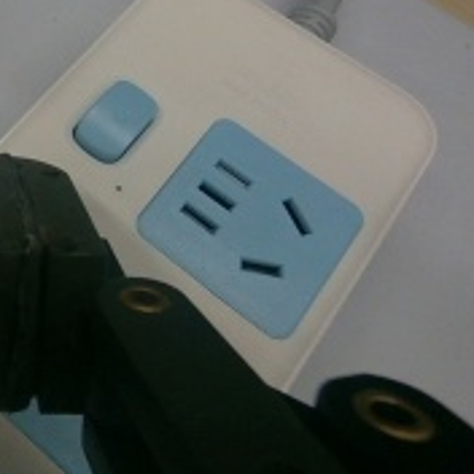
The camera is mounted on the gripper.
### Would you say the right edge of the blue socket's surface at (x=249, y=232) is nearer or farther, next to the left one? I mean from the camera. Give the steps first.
Normal (right, down, forward): x=0.41, y=-0.30, z=-0.86
Result: farther

